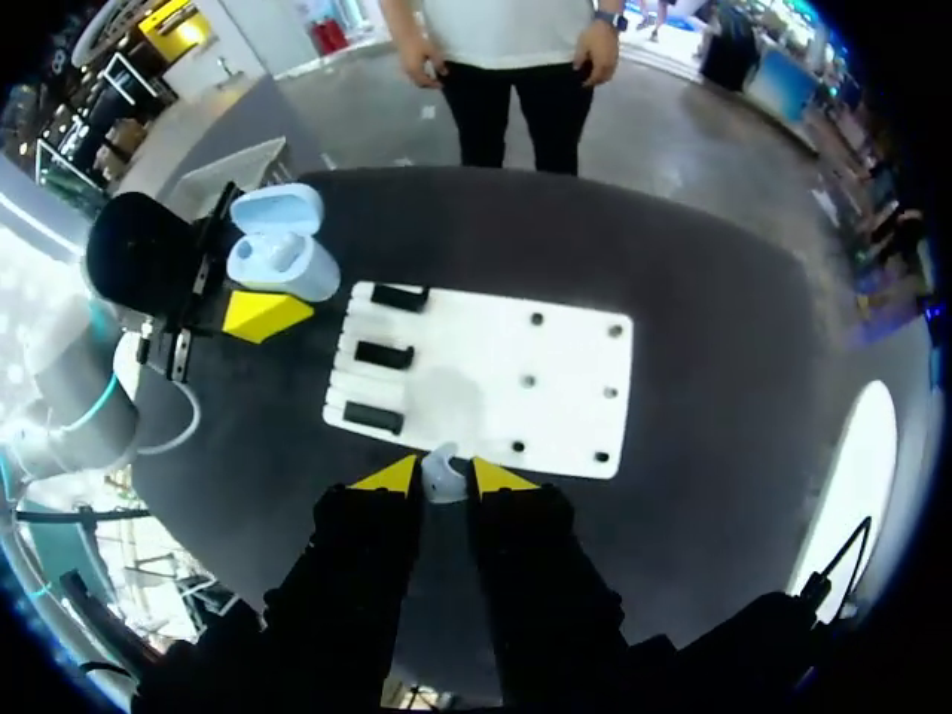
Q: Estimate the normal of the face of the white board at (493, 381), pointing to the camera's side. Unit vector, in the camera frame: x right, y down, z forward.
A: x=-0.09, y=-0.18, z=-0.98
